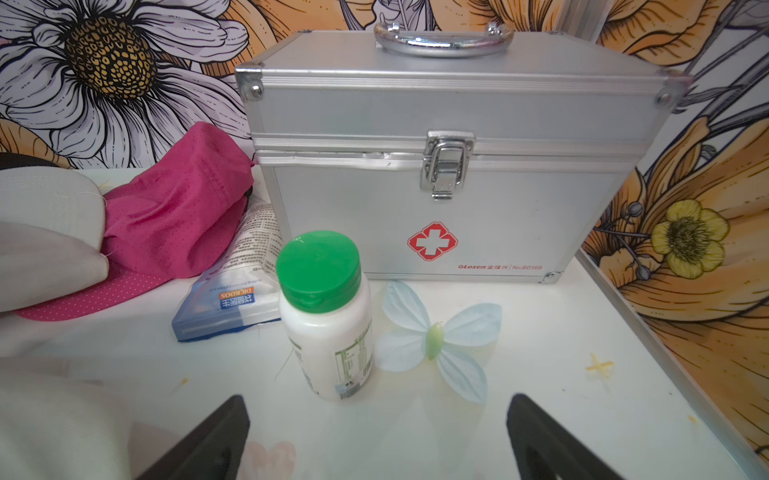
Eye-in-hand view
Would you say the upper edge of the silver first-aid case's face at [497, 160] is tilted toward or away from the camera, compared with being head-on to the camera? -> toward
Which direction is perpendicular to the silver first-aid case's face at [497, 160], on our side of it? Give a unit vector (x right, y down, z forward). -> x=0.01, y=0.65, z=-0.76
